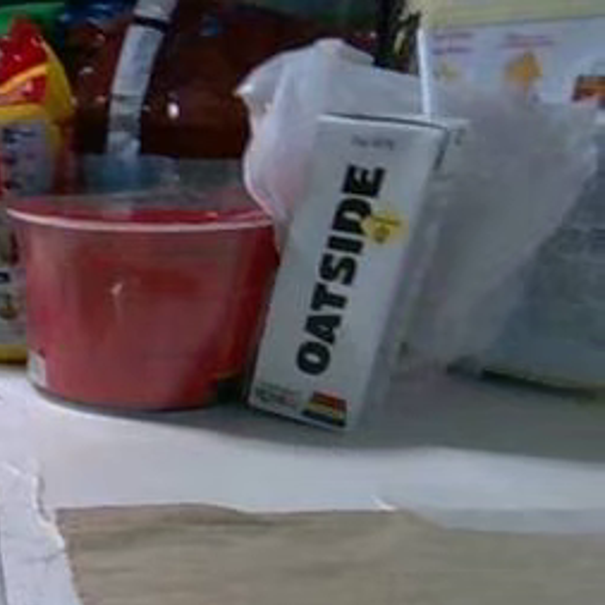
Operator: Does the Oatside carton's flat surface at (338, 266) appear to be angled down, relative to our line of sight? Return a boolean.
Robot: true
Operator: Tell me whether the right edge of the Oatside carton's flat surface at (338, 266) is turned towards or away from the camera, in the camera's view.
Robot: towards the camera
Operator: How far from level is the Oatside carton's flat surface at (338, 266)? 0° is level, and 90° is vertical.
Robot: 88 degrees
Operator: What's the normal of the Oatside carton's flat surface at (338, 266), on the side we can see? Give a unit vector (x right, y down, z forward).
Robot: x=-0.34, y=0.19, z=-0.92
